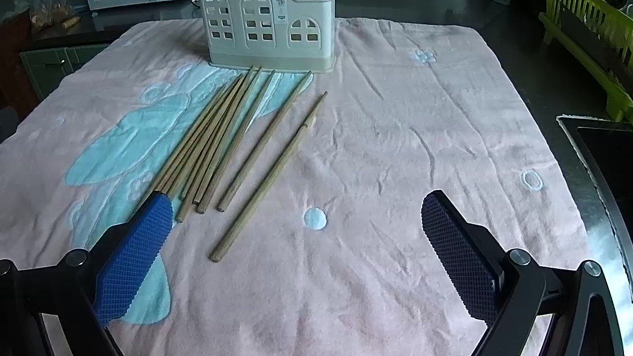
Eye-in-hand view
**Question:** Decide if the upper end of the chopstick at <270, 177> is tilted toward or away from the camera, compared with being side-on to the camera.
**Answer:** away

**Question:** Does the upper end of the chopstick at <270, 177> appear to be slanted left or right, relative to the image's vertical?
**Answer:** right

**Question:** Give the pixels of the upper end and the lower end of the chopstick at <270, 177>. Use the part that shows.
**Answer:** <327, 92> and <213, 261>

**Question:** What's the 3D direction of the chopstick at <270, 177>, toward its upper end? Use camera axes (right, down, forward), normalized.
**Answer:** (0.38, -0.72, 0.59)

